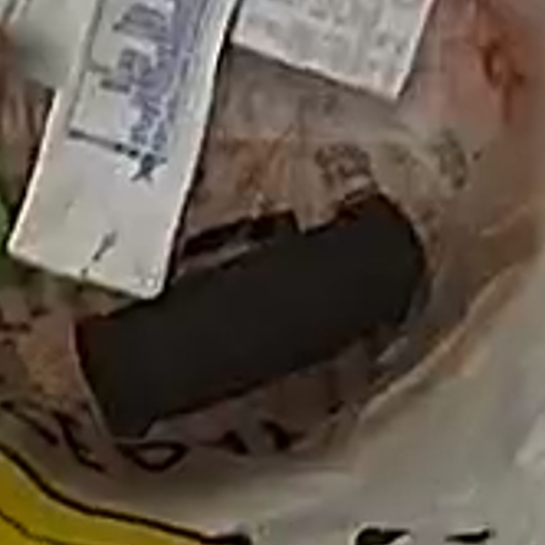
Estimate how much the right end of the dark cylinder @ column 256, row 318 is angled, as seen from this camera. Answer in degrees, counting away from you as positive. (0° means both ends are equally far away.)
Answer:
5
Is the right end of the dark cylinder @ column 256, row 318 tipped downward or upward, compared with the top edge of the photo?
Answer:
Upward.
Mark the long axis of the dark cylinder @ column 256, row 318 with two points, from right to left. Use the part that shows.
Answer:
column 423, row 246 and column 89, row 388
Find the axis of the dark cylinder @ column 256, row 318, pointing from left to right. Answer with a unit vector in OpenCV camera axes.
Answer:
(0.91, -0.39, 0.10)
